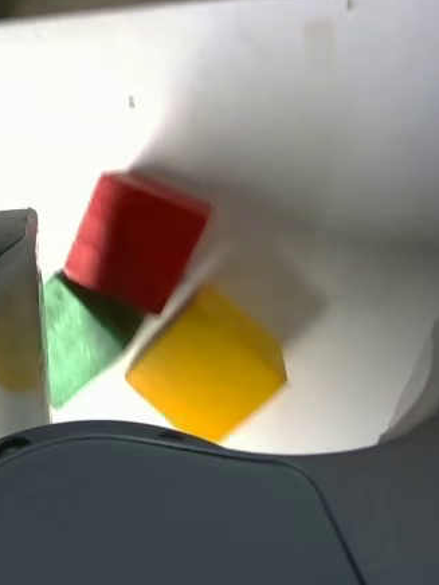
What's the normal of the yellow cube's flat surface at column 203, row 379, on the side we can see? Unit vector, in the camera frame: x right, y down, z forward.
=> [-0.04, 0.23, -0.97]
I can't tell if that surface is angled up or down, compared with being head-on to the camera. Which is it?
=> down
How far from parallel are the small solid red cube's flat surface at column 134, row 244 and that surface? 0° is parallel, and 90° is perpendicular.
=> 1°
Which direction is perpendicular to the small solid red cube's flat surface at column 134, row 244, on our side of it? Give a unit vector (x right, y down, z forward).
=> [-0.03, 0.22, -0.97]
